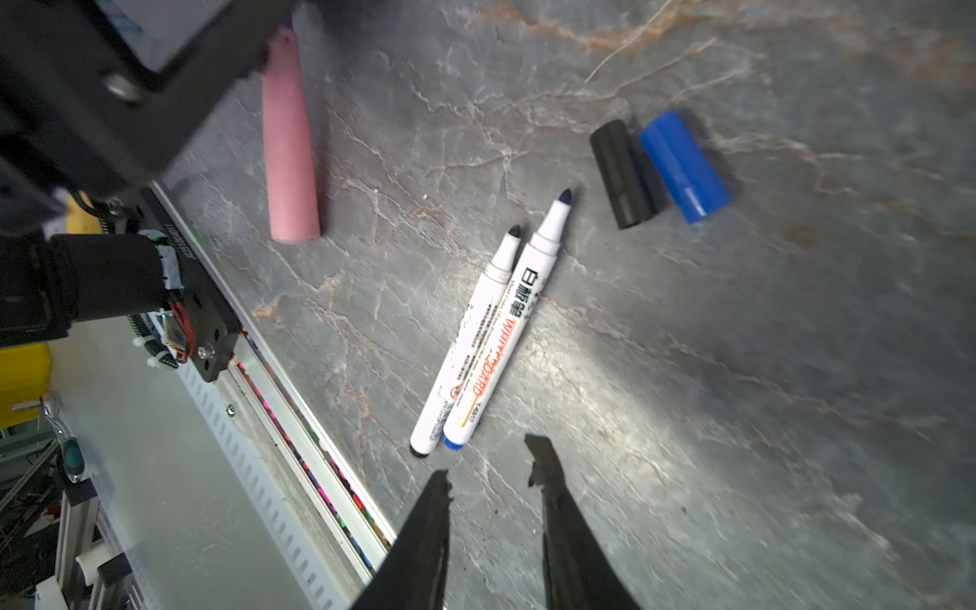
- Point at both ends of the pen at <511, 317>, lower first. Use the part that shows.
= <451, 449> and <569, 189>
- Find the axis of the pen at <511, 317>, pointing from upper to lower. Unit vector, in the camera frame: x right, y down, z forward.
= [-0.39, 0.85, 0.35]
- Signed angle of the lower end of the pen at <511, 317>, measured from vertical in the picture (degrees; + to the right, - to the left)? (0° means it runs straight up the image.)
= -24
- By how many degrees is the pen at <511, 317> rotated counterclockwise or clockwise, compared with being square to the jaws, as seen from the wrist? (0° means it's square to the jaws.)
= clockwise by 23°
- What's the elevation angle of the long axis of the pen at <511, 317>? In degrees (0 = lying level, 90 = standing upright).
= 1°
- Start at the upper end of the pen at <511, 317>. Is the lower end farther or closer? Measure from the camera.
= farther
